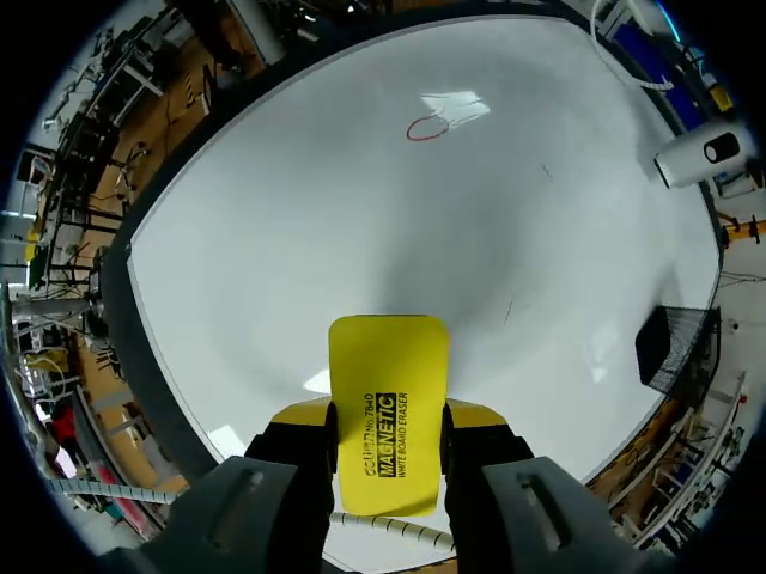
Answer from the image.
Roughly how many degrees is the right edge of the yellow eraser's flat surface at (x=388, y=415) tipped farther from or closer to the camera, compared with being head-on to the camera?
closer by 1°
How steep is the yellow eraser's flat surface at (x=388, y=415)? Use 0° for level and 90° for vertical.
9°
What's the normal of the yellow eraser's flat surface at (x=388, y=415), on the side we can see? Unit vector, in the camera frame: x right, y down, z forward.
[-0.04, -0.16, -0.99]
